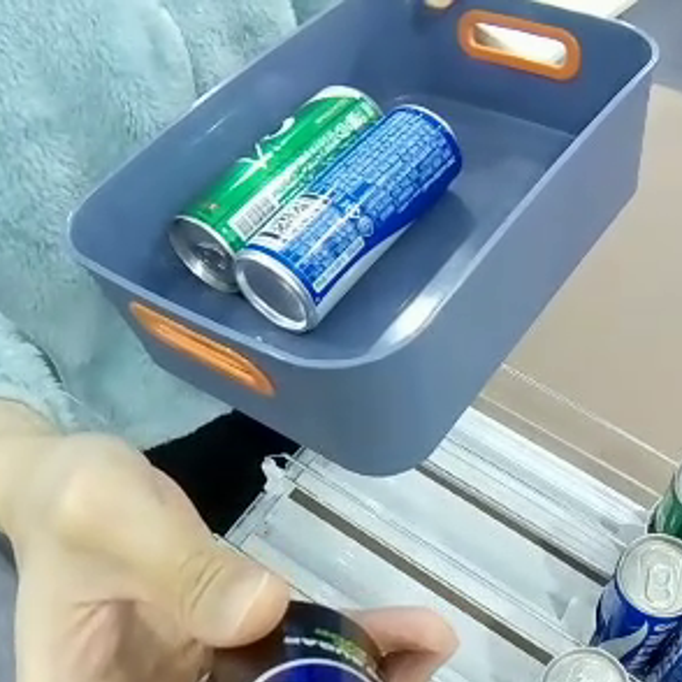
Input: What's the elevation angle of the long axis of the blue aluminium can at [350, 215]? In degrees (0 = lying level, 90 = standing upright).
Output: 0 deg
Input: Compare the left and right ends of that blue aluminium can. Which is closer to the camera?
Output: the left end
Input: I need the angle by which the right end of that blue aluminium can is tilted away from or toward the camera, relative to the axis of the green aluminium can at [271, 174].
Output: 2 deg away from the camera
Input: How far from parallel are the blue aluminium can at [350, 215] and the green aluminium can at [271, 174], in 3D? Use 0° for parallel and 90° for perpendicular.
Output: 2 deg
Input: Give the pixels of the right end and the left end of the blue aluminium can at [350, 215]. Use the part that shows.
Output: [446, 123] and [258, 309]
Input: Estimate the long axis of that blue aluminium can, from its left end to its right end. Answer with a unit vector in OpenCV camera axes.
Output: [0.60, -0.68, 0.43]
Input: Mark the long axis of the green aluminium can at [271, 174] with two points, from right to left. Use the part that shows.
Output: [365, 91] and [180, 260]
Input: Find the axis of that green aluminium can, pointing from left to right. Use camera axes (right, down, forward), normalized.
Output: [0.61, -0.69, 0.40]
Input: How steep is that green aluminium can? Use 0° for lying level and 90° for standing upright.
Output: 1 deg
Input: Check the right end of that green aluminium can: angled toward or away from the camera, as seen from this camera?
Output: away from the camera
